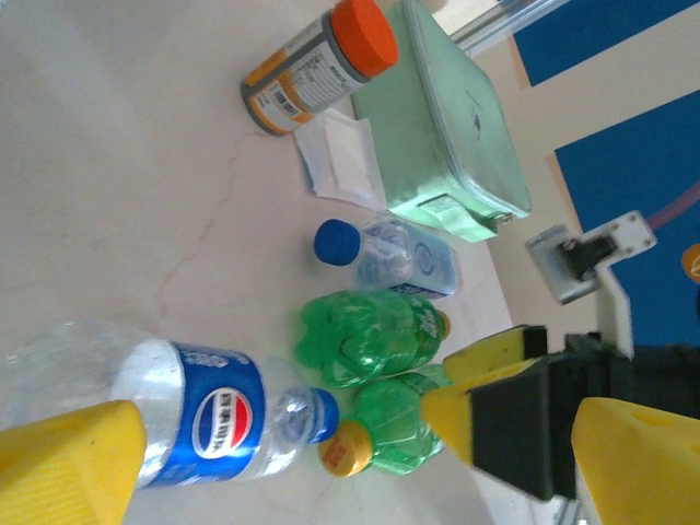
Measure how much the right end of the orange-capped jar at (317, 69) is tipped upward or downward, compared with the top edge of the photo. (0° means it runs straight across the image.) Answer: Up by 33°
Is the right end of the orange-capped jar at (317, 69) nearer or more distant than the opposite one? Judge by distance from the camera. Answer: Nearer
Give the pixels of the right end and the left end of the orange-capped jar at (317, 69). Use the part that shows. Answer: (388, 23) and (249, 113)
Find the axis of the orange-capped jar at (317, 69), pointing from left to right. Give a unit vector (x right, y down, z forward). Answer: (0.80, -0.25, -0.54)
